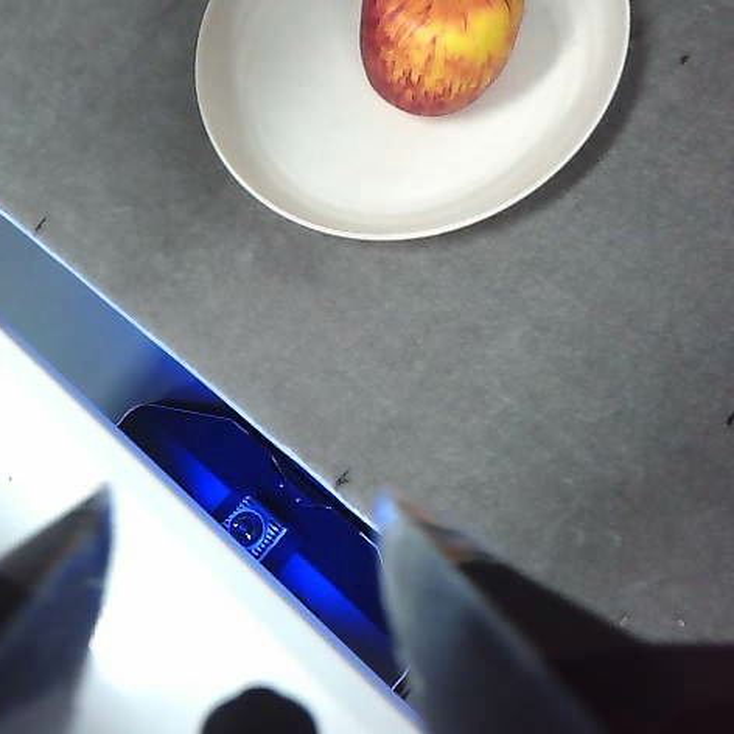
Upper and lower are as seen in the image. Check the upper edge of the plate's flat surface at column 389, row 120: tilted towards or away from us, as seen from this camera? away
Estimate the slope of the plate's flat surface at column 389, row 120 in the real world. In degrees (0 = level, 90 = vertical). 2 deg
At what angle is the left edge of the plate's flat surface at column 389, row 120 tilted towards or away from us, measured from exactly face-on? 5 deg away
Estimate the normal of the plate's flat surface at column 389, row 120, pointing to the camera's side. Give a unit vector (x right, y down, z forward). x=-0.09, y=-0.20, z=-0.98
